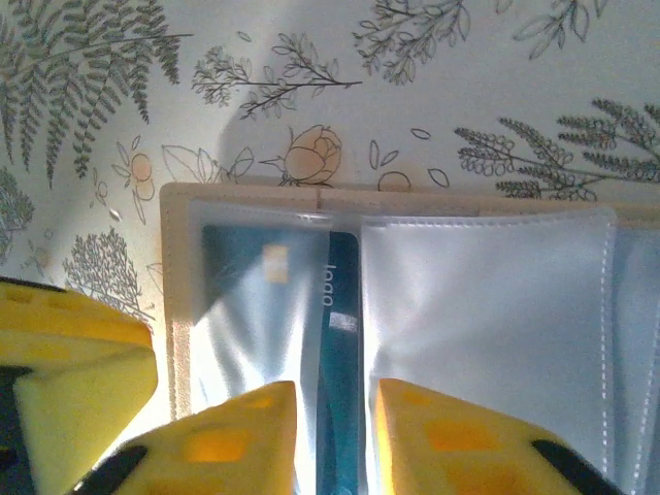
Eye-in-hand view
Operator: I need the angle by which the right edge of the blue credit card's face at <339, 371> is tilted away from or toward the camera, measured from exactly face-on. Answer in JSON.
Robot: {"direction": "toward", "degrees": 23}
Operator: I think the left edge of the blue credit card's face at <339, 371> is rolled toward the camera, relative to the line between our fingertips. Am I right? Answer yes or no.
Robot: No.
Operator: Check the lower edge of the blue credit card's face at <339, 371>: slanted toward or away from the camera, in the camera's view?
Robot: Away.
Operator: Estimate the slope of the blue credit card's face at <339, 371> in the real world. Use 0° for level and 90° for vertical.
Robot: 4°.
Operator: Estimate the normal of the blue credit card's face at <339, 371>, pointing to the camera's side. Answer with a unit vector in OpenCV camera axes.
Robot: x=-0.38, y=0.12, z=-0.92
